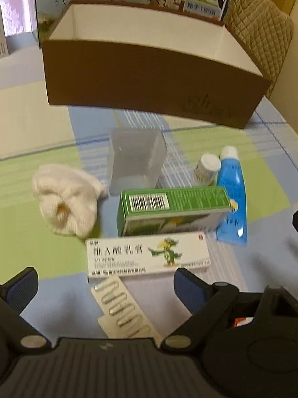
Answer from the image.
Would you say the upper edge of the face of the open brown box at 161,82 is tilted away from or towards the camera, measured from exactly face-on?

Towards the camera

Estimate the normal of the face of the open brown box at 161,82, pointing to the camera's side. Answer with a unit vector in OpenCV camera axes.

x=0.02, y=0.88, z=-0.48

